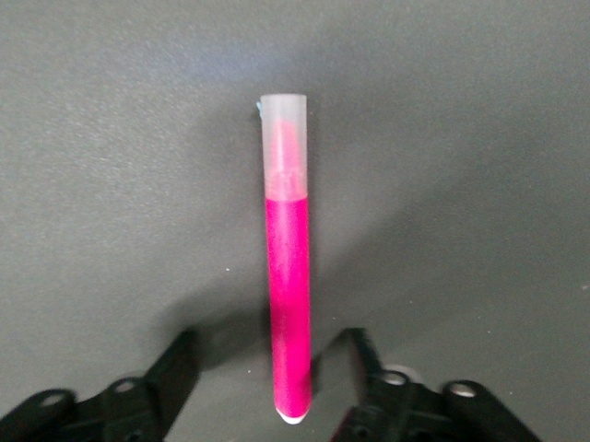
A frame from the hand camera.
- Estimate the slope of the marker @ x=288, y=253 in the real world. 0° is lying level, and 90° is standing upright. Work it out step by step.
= Ends: lower x=294, y=423; upper x=282, y=94
Axis, upper to lower (right, down, forward): [0.03, 0.98, 0.19]
Up: [0.05, 0.26, -0.96]
Result: 5°
